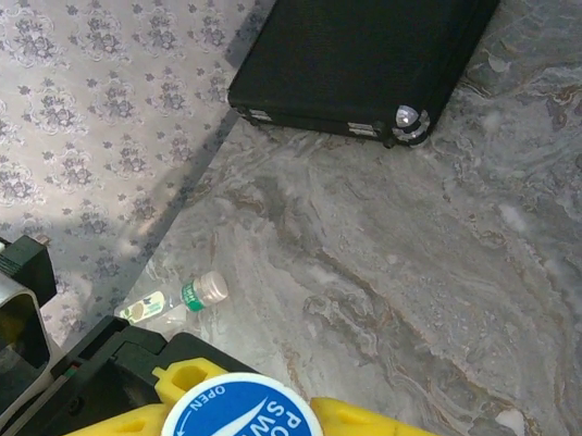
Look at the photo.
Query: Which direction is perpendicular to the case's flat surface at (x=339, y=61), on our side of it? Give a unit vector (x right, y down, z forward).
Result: (-0.52, -0.39, -0.76)
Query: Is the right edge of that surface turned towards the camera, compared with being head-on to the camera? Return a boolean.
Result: True
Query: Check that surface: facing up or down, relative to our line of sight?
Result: Up
